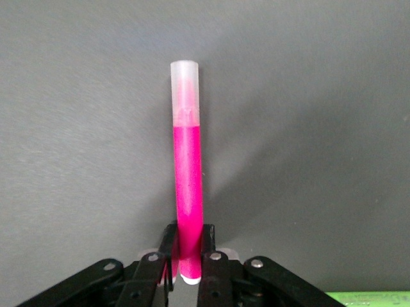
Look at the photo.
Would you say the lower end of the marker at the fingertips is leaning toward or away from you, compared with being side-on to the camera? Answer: Away from me.
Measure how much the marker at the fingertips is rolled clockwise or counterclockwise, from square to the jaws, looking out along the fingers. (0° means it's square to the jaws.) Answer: 1° counterclockwise.
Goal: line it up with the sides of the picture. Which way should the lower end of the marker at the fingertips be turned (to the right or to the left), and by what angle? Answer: Turn it 3° to the left.
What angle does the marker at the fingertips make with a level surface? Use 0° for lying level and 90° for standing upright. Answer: 2°.
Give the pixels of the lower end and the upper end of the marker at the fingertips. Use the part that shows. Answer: (x=192, y=283) and (x=182, y=61)
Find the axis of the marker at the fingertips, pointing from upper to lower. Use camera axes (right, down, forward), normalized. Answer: x=0.04, y=0.99, z=0.09
